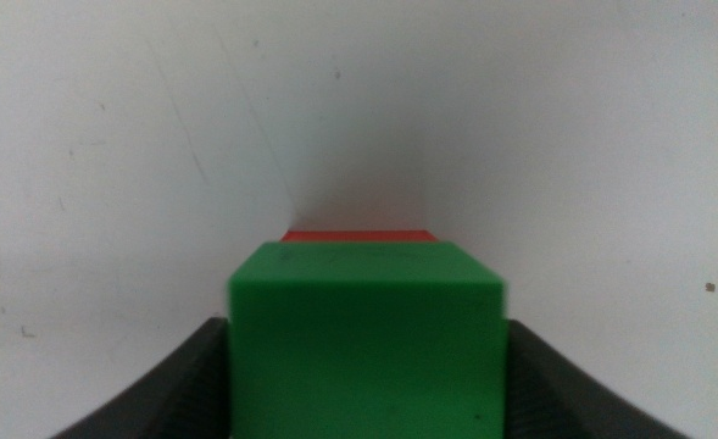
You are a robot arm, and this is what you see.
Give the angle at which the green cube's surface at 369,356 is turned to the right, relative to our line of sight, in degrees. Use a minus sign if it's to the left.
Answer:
5
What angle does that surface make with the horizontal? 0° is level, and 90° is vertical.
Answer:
1°
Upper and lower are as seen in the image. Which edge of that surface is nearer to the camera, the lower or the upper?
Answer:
upper
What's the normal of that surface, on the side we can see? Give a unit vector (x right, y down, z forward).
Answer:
[0.07, 0.08, -0.99]
